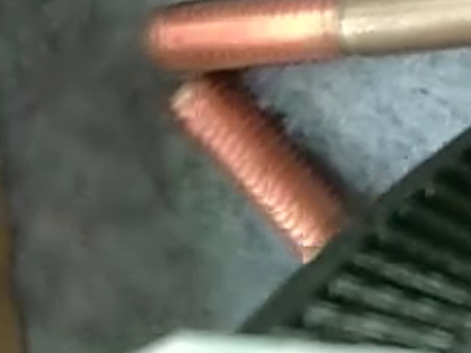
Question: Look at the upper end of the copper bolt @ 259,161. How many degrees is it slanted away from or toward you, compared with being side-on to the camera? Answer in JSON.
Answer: {"direction": "away", "degrees": 3}

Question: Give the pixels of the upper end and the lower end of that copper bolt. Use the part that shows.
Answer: 187,80 and 330,240

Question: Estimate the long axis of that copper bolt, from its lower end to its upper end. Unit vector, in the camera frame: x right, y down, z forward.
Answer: [-0.65, -0.76, 0.06]

